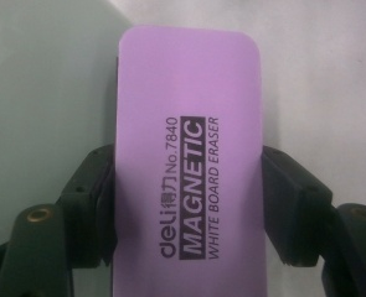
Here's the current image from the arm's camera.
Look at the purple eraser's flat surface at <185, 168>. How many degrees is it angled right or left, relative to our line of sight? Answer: 11 degrees right
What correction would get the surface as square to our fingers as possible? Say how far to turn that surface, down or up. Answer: turn it 26 degrees down
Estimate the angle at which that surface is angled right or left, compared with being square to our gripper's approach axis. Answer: 6 degrees right
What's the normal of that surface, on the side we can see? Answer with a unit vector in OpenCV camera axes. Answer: (0.18, -0.15, -0.97)
